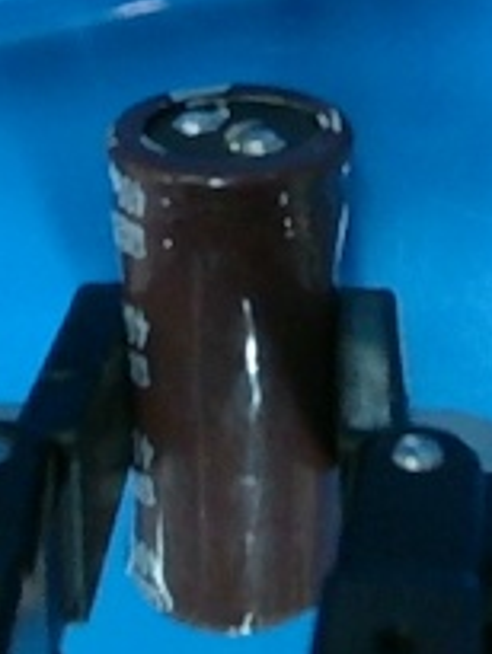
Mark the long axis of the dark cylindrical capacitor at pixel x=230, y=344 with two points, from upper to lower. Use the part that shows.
x=227, y=87 and x=235, y=633
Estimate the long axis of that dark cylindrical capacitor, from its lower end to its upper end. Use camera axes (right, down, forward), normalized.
[-0.02, -0.89, -0.45]
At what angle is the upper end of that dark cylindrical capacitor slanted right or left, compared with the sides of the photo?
left by 1°
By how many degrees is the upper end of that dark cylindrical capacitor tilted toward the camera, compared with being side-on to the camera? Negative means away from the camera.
29
